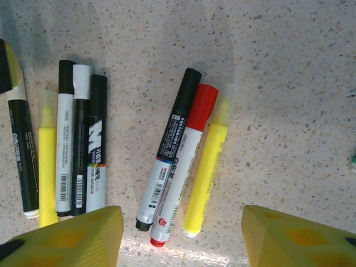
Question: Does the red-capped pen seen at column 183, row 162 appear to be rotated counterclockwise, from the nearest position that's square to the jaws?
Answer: Nope.

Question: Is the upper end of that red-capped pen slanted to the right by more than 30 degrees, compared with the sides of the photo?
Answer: Nope.

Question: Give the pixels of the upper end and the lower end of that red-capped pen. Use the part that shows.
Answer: column 208, row 85 and column 155, row 246

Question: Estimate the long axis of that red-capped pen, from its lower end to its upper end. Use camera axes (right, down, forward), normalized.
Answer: [0.31, -0.95, -0.02]

